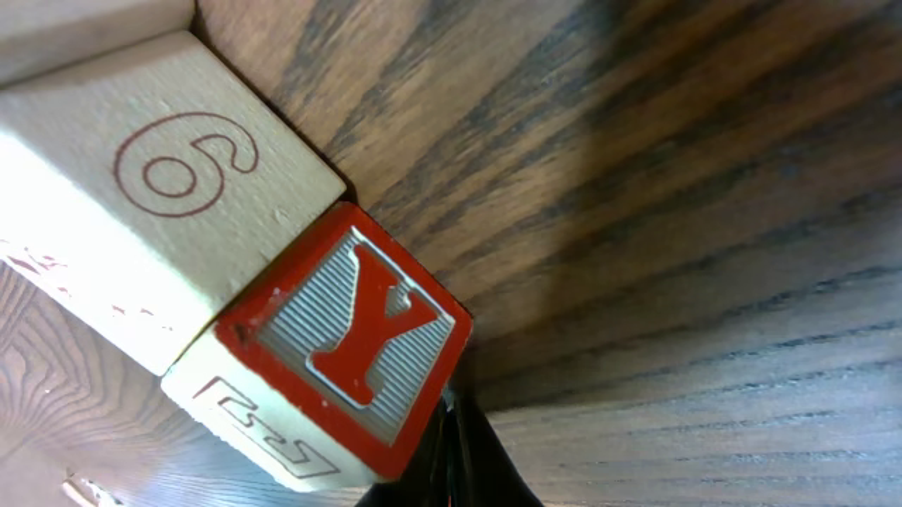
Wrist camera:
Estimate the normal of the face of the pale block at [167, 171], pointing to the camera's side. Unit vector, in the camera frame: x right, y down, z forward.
x=0.61, y=-0.32, z=-0.73
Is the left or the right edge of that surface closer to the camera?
the left edge
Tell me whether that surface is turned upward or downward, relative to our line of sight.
upward
